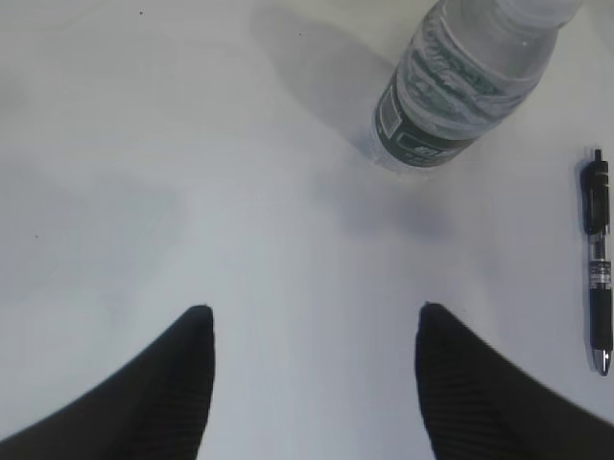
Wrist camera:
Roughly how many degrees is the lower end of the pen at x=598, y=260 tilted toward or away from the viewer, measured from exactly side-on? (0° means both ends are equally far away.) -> 4 degrees toward
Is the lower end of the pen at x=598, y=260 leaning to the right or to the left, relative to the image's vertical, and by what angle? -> 2 degrees right
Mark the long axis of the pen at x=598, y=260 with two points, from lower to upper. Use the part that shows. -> x=603, y=375 and x=594, y=149
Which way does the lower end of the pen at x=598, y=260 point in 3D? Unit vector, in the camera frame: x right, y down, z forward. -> [-0.04, 0.99, -0.11]
